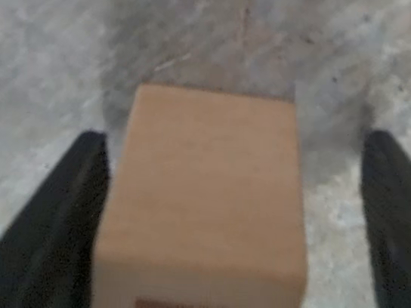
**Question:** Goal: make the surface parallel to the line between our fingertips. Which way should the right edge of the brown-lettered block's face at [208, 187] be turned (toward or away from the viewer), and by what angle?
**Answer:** Turn it toward the viewer by 6 deg

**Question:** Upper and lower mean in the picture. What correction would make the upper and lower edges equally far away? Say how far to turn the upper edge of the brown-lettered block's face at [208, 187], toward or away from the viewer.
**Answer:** Turn it toward the viewer by 34 deg

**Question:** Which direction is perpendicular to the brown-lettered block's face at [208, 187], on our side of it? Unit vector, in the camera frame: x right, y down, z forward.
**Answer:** x=0.07, y=-0.60, z=-0.80

